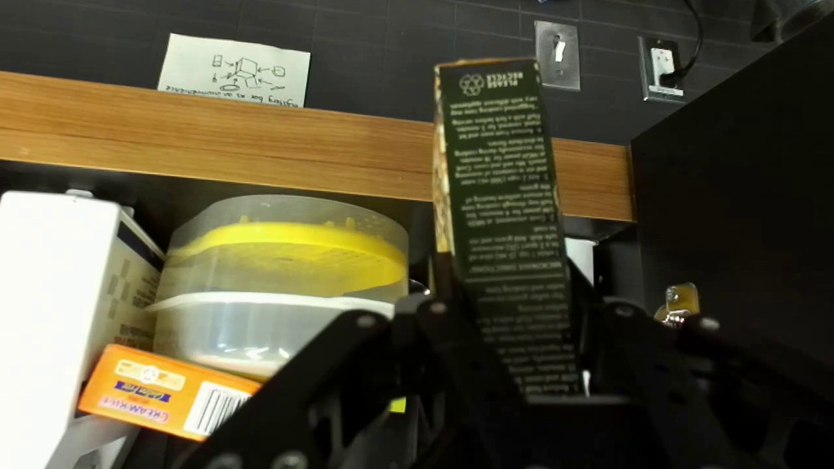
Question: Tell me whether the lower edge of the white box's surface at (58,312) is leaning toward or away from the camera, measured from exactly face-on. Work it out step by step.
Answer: Normal (right, down, forward): [0.23, -0.28, -0.93]
Result: Toward the camera

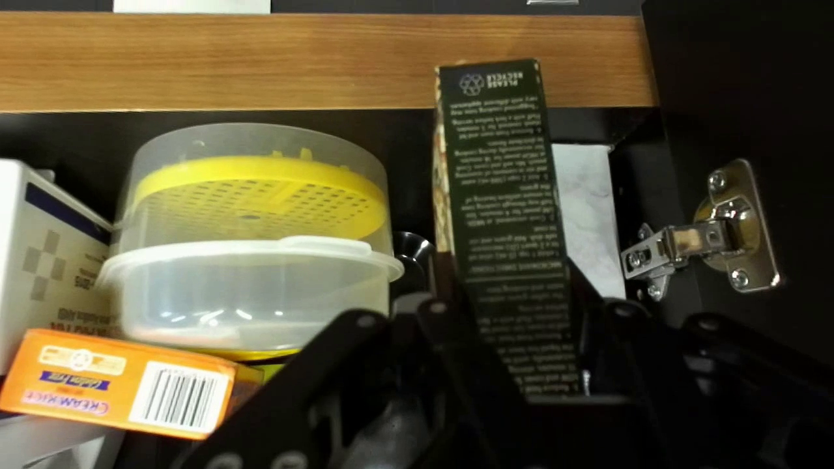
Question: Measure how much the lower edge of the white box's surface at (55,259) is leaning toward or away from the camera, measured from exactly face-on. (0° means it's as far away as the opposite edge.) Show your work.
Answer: Normal (right, down, forward): [0.98, -0.01, 0.20]
Result: 1° toward the camera

